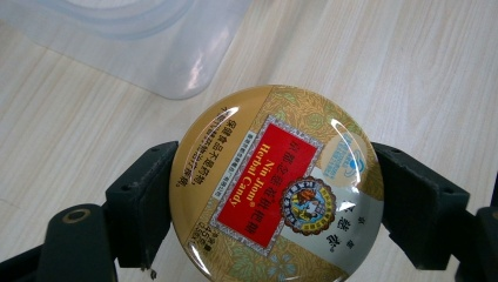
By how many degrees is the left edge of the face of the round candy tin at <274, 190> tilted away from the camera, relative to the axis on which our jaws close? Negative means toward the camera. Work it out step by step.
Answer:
Normal (right, down, forward): (0.00, -0.13, -0.99)
Line between the fingertips: (1.00, 0.00, 0.00)
Result: 0
